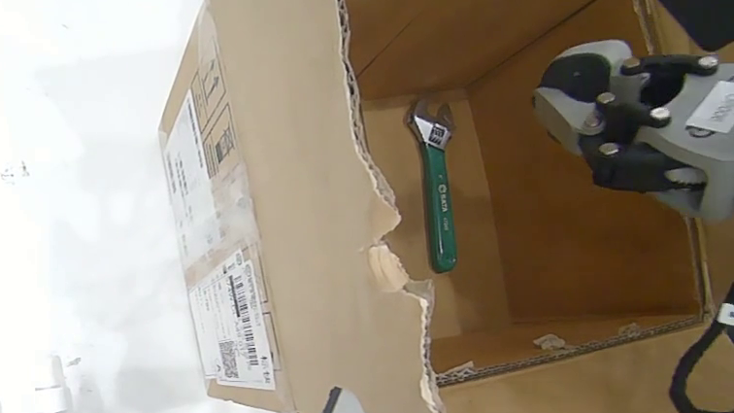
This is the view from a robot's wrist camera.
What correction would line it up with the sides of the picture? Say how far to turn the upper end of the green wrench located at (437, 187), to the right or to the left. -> Turn it 4° right.
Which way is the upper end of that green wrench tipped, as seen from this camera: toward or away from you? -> Away.
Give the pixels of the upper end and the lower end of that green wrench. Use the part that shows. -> (429, 96) and (443, 272)
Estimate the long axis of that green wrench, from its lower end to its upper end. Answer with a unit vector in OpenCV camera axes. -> (-0.11, -0.96, 0.24)
